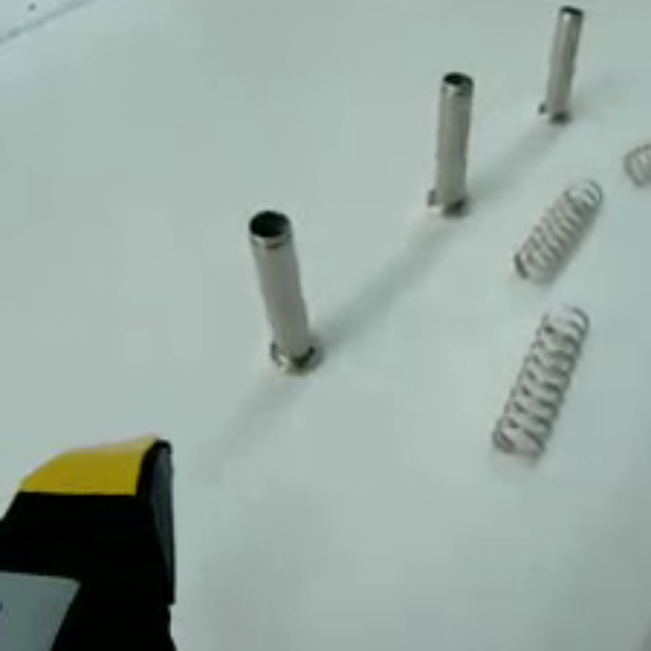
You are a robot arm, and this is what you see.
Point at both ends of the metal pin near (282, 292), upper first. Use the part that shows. (267, 211) and (299, 372)
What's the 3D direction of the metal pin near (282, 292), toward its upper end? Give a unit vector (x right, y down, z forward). x=-0.08, y=-0.61, z=-0.79
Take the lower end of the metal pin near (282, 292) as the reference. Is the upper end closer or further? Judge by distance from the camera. Closer.
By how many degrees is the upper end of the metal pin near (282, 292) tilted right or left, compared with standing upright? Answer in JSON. {"direction": "none", "degrees": 0}
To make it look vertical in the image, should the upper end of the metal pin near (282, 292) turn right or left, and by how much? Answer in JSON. {"turn": "right", "degrees": 11}
